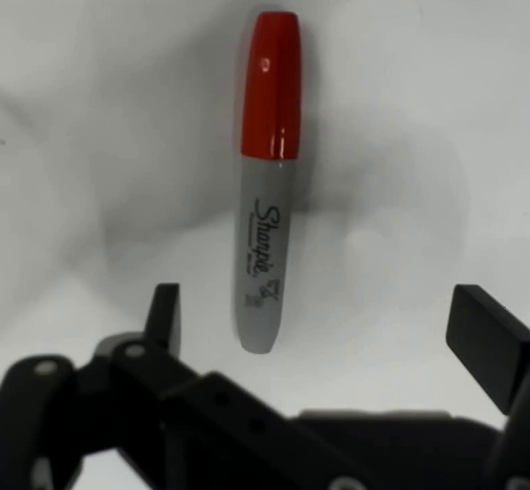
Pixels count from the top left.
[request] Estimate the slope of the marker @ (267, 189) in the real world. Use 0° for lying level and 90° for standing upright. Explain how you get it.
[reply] Ends: lower (255, 352); upper (281, 11)
Axis, upper to lower (right, down, forward): [-0.07, 0.94, 0.34]
Up: [0.18, 0.34, -0.92]
Result: 0 deg
